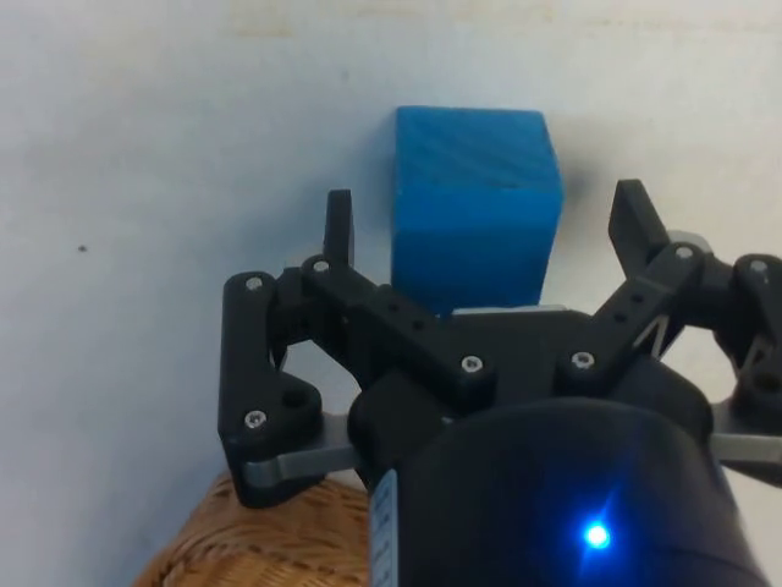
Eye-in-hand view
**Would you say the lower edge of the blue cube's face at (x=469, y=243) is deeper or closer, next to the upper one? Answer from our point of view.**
Deeper.

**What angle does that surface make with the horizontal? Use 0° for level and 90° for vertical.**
3°.

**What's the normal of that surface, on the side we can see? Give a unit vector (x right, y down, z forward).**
(-0.01, 0.60, -0.80)

